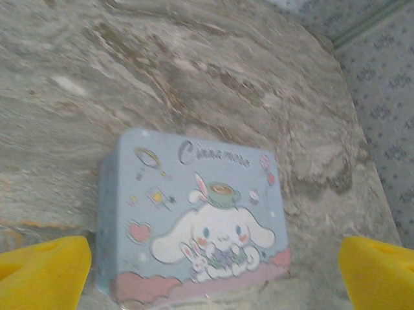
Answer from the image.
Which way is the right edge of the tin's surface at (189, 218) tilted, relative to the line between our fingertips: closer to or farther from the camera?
farther from the camera
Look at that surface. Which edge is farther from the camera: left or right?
the right edge
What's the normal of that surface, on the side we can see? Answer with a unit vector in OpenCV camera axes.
[0.57, -0.27, -0.77]
